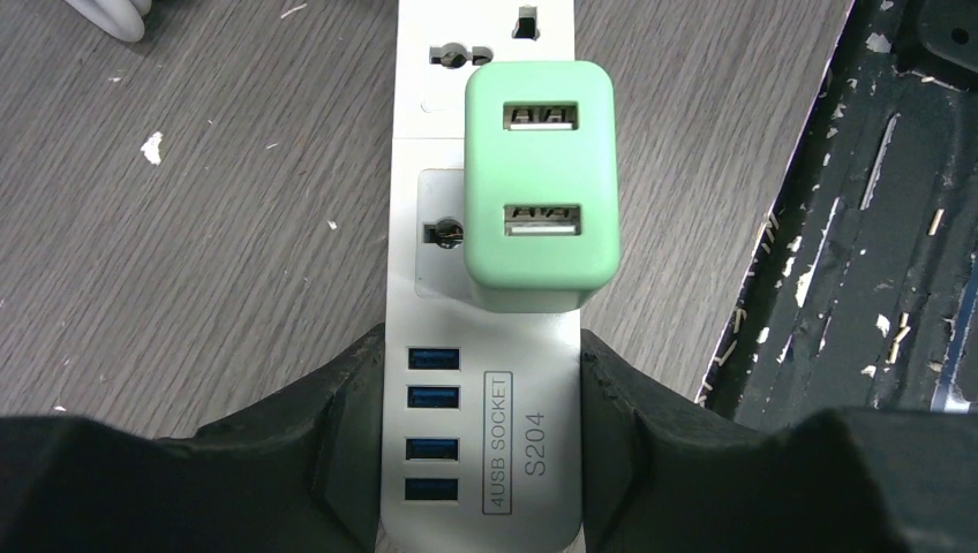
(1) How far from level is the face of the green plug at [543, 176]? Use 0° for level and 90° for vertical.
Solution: 6°.
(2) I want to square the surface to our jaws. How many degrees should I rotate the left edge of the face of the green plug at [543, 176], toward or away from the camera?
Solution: Turn it toward the camera by 3°.
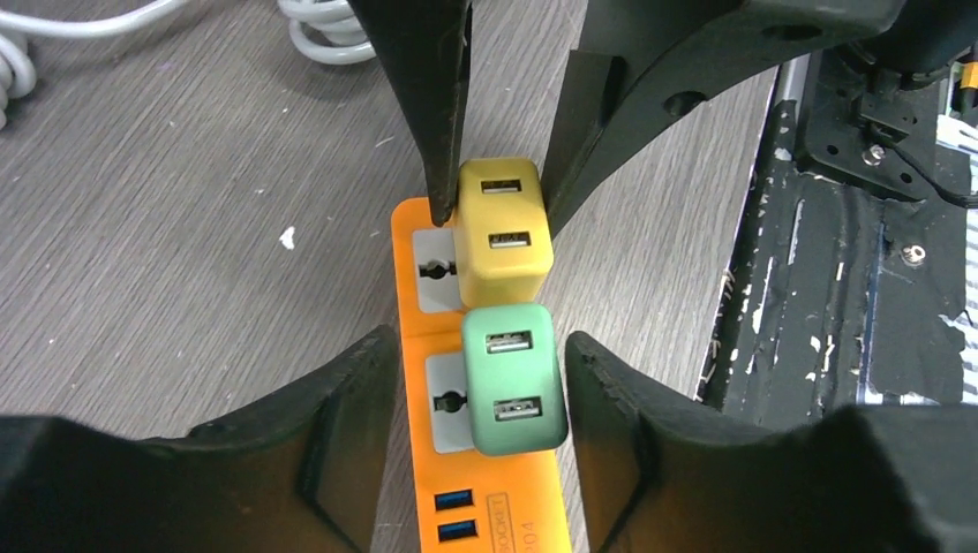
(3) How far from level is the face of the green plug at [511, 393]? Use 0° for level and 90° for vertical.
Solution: 7°.
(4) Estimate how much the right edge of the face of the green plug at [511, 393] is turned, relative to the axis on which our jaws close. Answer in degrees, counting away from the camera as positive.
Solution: 2
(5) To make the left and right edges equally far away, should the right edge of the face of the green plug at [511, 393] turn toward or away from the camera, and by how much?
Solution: Turn it toward the camera by 4°.
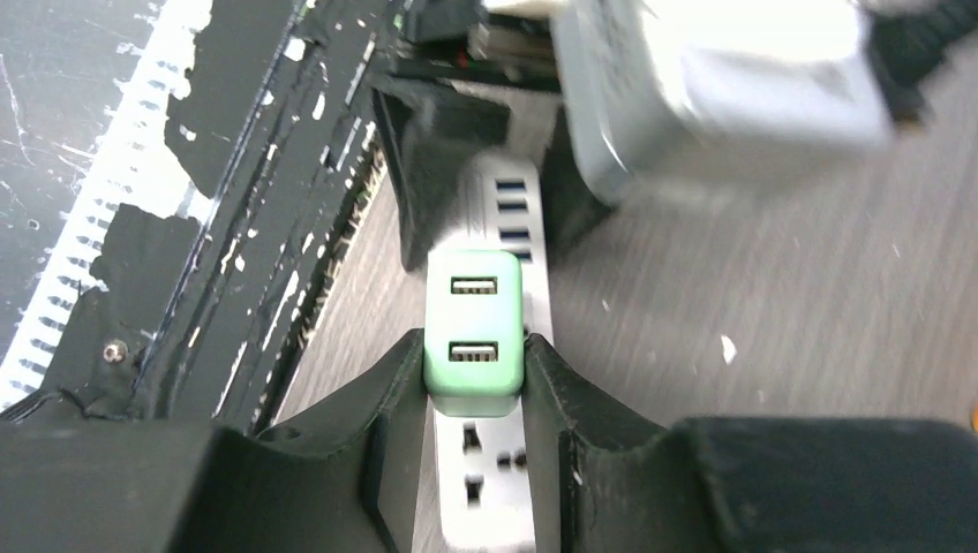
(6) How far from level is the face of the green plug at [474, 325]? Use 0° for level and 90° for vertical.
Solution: 17°.
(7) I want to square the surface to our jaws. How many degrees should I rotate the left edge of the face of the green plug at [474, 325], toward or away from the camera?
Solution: Turn it toward the camera by 1°.
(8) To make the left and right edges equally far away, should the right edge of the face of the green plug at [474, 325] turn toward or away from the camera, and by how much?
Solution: Turn it away from the camera by 2°.
